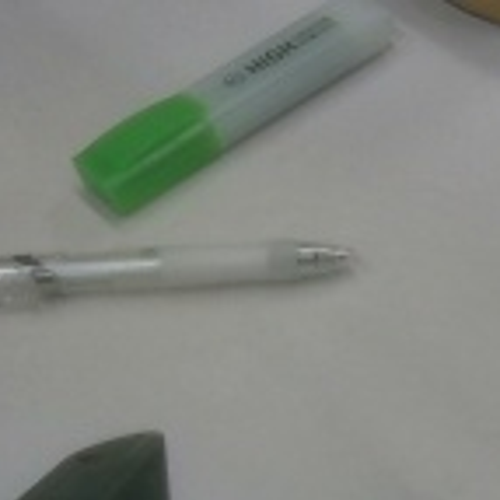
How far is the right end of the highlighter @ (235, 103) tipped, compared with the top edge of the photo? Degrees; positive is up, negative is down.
29
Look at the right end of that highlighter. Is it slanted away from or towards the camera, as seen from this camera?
Away from the camera
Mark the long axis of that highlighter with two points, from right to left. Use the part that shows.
(389, 18) and (84, 188)
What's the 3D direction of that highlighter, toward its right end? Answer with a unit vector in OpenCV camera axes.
[0.80, -0.52, 0.31]
